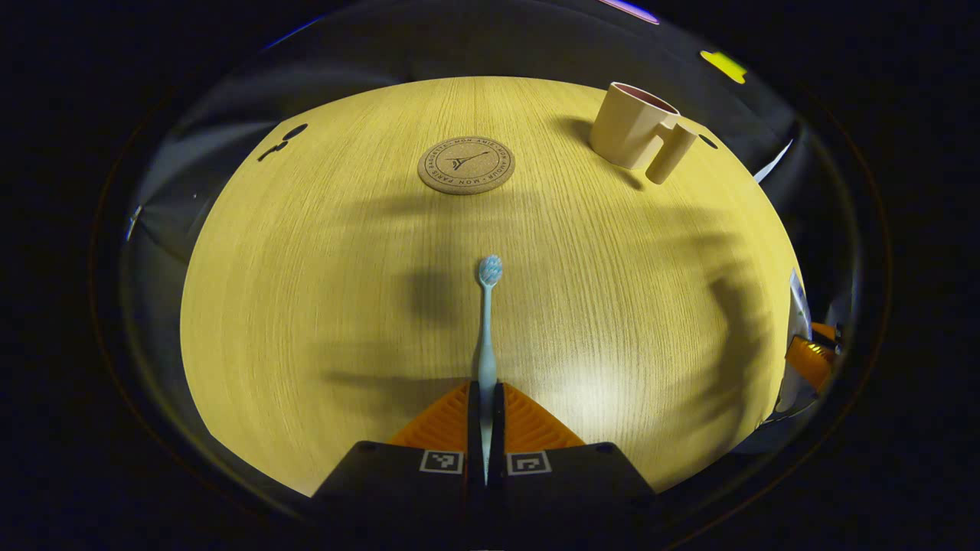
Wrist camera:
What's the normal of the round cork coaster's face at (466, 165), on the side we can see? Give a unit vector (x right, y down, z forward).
[0.03, -0.32, -0.95]
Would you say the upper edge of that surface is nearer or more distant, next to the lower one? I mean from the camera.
More distant
